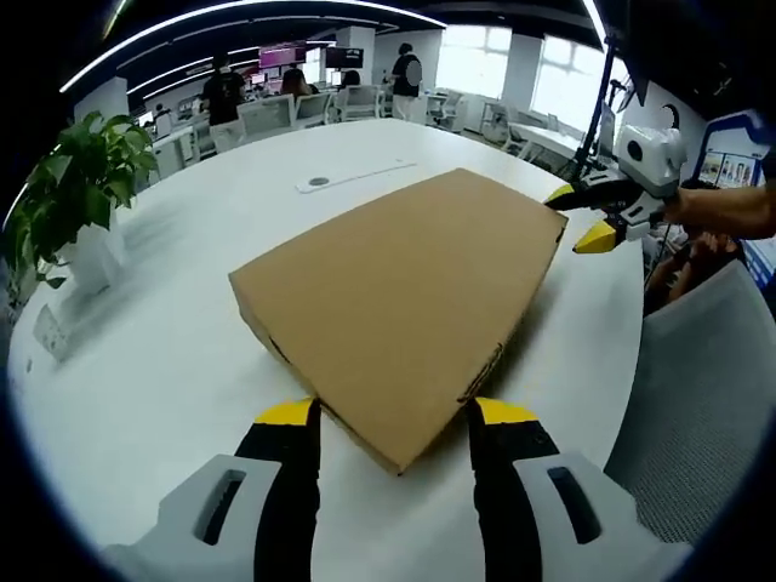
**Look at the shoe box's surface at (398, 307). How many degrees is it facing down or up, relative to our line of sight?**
38° up

